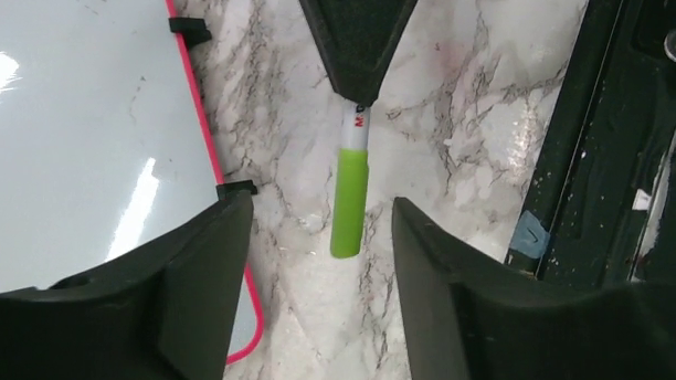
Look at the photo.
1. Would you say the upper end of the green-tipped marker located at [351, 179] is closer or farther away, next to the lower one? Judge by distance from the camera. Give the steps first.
Ends: upper [358, 101]; lower [343, 258]
Axis, lower to upper (right, down, forward): [0.09, -0.96, -0.26]
Result: closer
